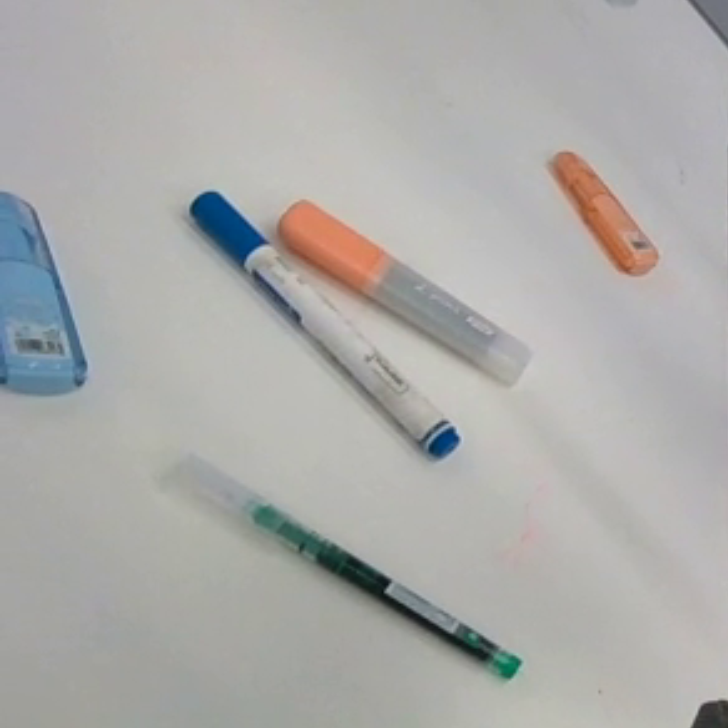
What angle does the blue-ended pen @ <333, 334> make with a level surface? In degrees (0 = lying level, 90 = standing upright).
1°
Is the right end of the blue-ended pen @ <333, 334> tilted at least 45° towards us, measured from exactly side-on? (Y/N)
N
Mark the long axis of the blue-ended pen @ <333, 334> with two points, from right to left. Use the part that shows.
<450, 452> and <197, 198>
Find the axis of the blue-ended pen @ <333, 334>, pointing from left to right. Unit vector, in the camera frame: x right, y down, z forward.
x=0.65, y=0.69, z=-0.33
